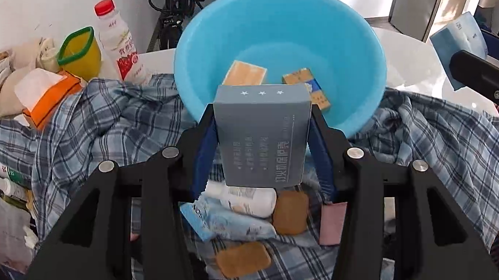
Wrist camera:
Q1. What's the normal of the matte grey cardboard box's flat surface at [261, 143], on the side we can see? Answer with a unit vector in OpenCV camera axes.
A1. (-0.03, 0.60, -0.80)

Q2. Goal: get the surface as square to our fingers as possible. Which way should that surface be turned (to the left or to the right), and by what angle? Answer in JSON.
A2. {"turn": "left", "degrees": 1}

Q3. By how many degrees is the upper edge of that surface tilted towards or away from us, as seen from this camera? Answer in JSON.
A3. {"direction": "towards", "degrees": 38}

